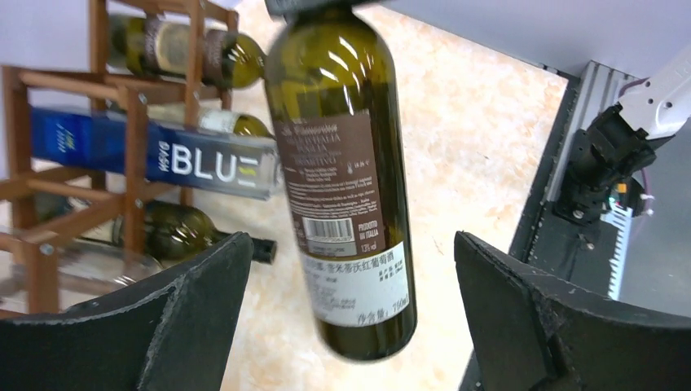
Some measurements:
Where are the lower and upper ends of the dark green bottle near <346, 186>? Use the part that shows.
<372, 360> and <320, 7>
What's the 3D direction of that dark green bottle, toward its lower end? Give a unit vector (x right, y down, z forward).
(0.14, 0.96, 0.25)
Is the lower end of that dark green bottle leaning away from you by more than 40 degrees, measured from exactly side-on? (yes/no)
no
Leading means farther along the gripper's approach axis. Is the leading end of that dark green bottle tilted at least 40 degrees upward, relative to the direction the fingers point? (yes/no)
yes
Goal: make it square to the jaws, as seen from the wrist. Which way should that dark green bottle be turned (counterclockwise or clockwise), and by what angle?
turn it clockwise by 10 degrees
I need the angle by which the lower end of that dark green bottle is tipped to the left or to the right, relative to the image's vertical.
to the right by 8 degrees
